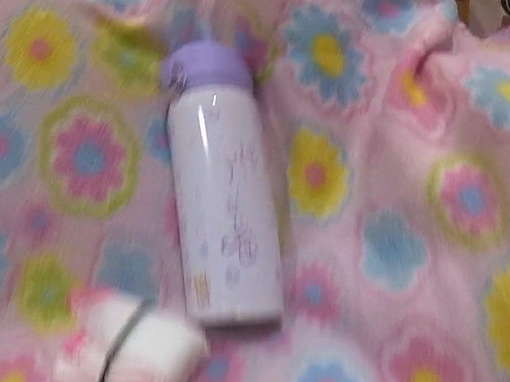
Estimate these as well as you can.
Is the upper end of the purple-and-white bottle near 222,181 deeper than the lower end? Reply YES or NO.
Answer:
YES
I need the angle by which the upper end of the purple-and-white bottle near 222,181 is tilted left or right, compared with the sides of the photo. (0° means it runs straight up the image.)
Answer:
8 degrees left
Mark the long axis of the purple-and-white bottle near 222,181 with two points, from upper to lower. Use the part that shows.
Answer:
198,41 and 238,324
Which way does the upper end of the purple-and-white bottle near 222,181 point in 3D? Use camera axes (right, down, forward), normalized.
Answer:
(-0.12, -0.95, 0.28)
